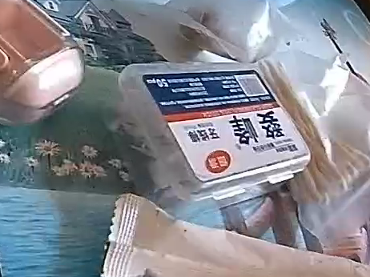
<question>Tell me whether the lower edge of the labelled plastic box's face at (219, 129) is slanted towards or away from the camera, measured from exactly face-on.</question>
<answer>towards the camera</answer>
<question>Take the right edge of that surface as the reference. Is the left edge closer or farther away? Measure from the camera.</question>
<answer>closer</answer>
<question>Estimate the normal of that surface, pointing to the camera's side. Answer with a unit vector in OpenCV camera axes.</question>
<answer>[0.51, -0.56, -0.65]</answer>
